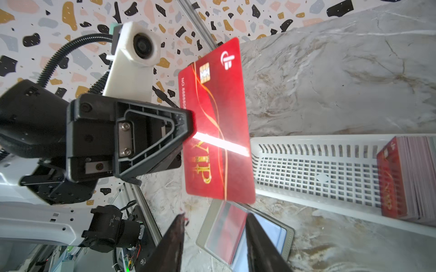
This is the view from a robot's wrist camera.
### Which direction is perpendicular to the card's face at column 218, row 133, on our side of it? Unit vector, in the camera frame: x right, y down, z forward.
[-0.55, -0.01, -0.83]

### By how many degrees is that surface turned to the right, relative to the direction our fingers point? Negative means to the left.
-38

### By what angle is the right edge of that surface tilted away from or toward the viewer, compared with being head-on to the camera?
Toward by 34 deg

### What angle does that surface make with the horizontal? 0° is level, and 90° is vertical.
31 deg

